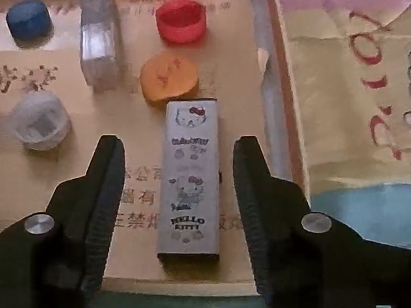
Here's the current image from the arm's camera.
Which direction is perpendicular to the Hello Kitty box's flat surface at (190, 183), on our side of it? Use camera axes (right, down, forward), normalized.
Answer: (-0.06, -0.46, -0.89)
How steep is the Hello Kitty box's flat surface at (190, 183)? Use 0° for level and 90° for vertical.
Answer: 3°.
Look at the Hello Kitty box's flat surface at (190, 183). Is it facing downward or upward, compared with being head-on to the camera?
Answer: Up.
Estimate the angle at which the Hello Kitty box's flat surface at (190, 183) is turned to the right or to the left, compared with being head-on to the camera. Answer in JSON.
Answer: {"direction": "left", "degrees": 5}
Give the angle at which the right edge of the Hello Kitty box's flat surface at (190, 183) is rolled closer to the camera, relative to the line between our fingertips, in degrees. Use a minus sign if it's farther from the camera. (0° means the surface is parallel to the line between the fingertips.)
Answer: 6
